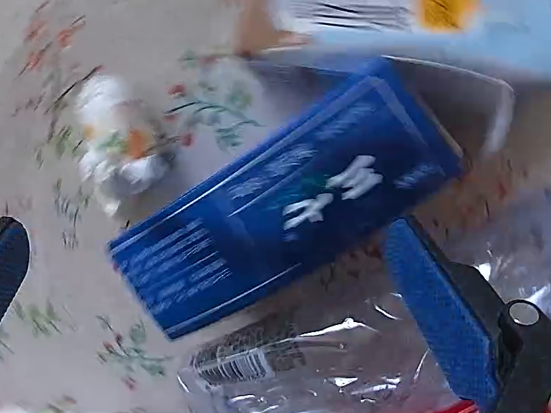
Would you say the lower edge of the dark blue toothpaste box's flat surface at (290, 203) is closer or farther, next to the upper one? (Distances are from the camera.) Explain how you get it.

Normal (right, down, forward): [-0.09, 0.27, -0.96]
Result: farther

